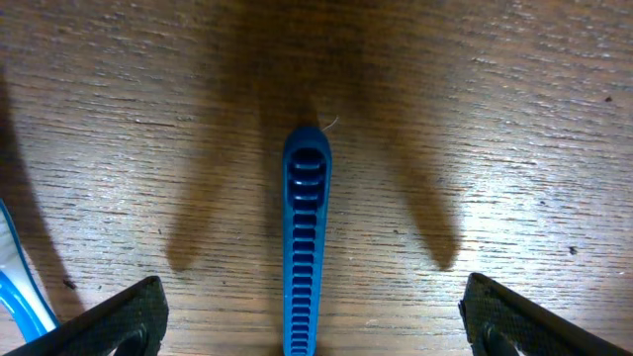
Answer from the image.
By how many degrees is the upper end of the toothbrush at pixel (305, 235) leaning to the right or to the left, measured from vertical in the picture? to the right by 1°
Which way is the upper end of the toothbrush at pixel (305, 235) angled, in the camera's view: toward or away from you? toward me
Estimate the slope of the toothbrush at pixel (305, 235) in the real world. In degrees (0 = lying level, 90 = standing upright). 1°
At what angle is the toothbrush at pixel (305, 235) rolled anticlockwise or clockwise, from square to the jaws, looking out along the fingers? clockwise by 2°
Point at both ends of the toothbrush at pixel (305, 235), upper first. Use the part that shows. (307, 127) and (302, 355)
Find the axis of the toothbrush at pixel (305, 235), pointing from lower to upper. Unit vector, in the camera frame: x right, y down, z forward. (0.04, -0.84, -0.54)
